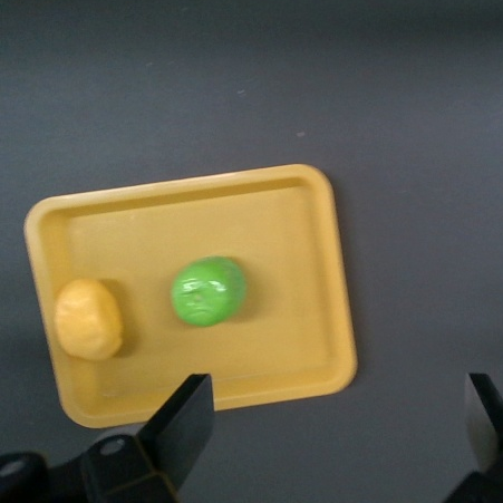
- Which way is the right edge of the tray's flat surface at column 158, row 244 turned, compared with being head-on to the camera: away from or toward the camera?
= Toward the camera
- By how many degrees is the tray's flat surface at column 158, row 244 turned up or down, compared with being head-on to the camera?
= 7° down
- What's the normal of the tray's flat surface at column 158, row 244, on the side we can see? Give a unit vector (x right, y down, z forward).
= x=-0.19, y=0.12, z=-0.97
